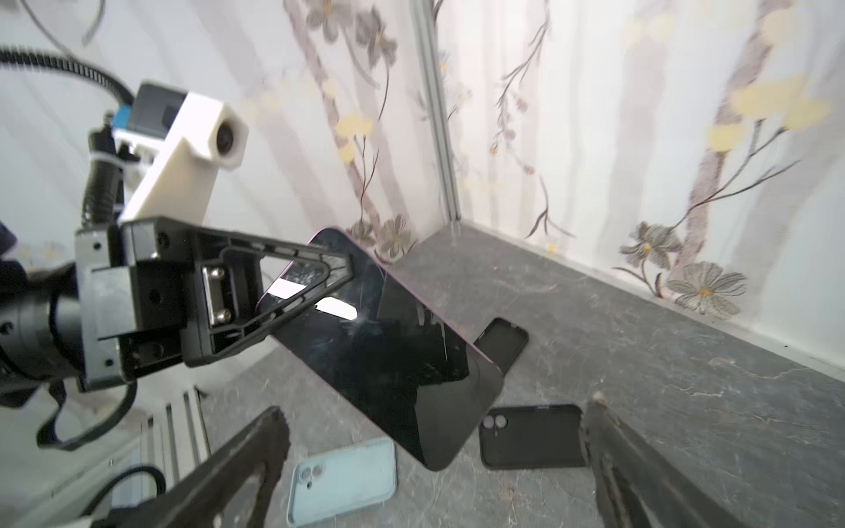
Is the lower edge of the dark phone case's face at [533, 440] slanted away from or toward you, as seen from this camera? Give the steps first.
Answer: Normal (right, down, forward): (-0.21, -0.76, -0.61)
Result: toward
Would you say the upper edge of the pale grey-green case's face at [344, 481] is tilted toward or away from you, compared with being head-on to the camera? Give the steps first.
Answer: Normal (right, down, forward): (-0.21, -0.77, -0.60)
Result: away
